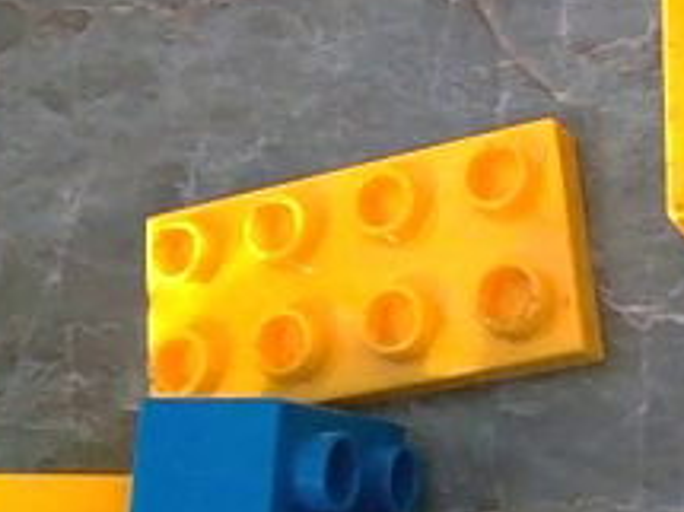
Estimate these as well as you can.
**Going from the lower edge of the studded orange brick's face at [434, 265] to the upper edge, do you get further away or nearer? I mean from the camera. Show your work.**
Normal (right, down, forward): x=-0.47, y=-0.22, z=-0.86
Result: Further away

